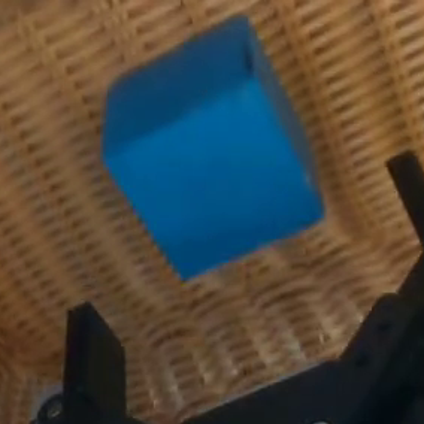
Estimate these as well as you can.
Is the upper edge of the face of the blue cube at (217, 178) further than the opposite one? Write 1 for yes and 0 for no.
0
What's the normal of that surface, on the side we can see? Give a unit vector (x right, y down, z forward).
(0.03, 0.52, -0.85)
